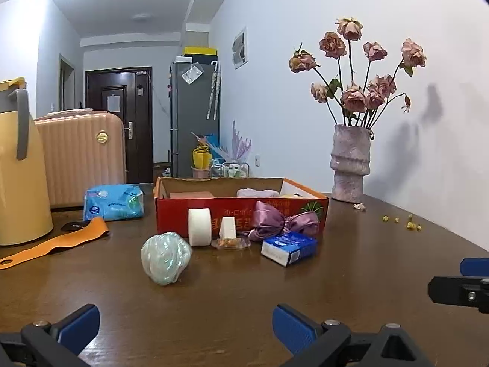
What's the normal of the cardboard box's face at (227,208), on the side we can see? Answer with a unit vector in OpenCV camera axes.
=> x=0.27, y=0.22, z=-0.94
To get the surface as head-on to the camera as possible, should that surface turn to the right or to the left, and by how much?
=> turn it 13° left
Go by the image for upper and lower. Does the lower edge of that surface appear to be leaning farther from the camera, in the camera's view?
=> yes
